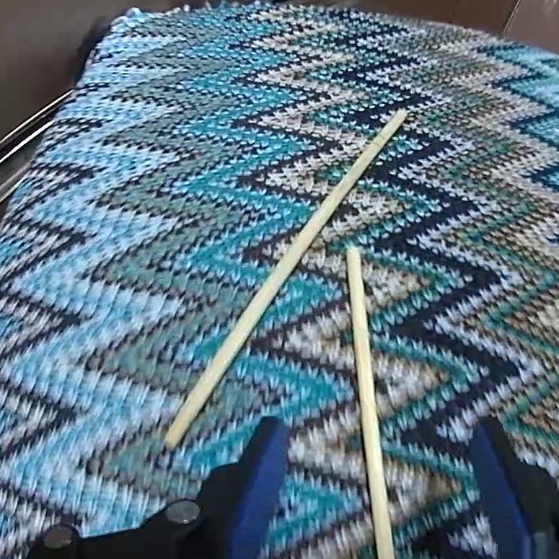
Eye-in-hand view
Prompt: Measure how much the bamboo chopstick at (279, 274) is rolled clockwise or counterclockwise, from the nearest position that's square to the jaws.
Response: clockwise by 34°

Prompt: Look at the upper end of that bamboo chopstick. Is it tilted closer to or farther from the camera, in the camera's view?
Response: farther from the camera

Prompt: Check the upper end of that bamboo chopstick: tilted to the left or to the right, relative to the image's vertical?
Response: to the right

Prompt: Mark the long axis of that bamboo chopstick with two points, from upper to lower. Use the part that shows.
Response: (404, 110) and (168, 447)

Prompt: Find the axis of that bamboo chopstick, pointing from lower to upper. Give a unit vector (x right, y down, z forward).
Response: x=0.53, y=-0.76, z=0.39

